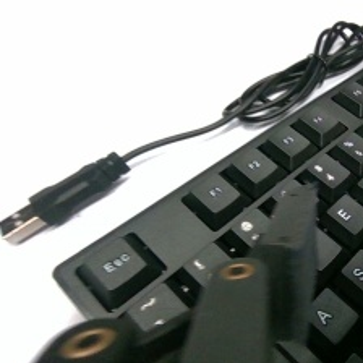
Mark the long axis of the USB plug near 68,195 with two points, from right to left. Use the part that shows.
121,160 and 2,237
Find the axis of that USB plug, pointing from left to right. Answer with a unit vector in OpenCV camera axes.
(0.76, -0.63, 0.16)
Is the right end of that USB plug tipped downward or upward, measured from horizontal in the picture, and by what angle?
33° up
